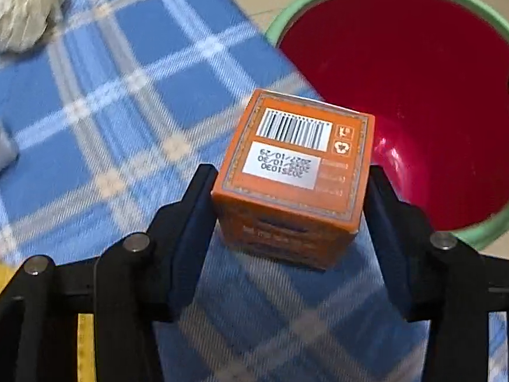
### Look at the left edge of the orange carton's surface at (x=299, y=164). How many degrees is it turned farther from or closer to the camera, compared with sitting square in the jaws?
3 degrees closer

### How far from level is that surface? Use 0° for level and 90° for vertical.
5 degrees

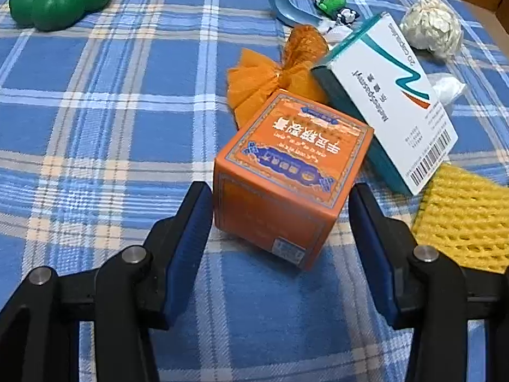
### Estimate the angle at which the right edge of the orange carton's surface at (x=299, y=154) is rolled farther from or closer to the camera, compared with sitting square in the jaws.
6 degrees farther

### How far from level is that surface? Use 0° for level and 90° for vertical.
6 degrees

